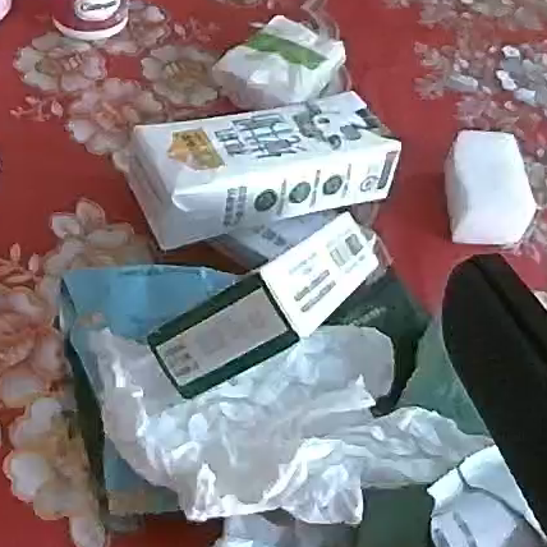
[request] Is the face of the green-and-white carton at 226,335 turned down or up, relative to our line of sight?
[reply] down
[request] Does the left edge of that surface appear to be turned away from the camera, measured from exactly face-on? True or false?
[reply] true
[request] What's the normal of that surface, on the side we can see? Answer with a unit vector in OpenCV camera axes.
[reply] x=-0.33, y=0.25, z=-0.91
